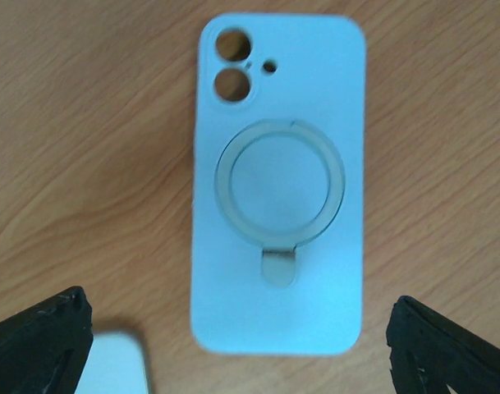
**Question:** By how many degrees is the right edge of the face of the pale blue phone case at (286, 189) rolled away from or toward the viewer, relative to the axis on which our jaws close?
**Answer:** 2° away from the viewer

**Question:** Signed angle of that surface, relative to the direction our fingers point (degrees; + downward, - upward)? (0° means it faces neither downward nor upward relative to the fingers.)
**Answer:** -29

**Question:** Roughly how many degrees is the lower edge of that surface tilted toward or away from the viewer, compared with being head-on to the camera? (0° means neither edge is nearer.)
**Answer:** 2° toward the viewer

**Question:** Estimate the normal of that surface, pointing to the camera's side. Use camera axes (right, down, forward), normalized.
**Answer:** [0.05, -0.02, -1.00]

